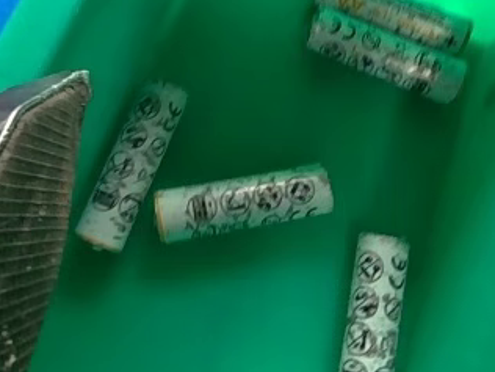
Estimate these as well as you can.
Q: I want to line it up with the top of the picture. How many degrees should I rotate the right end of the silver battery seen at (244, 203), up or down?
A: Turn it down by 11°
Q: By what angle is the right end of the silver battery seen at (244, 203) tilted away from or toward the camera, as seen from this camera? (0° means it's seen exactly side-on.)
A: Away by 9°
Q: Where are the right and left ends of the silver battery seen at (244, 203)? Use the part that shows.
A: (330, 187) and (156, 220)
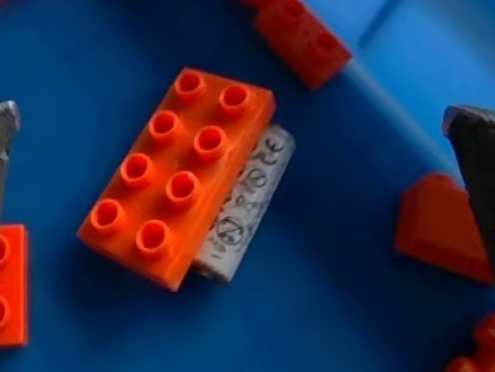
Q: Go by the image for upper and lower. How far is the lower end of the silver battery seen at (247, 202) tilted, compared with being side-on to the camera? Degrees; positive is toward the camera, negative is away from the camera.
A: 23
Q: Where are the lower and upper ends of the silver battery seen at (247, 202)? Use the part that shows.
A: (210, 278) and (284, 129)
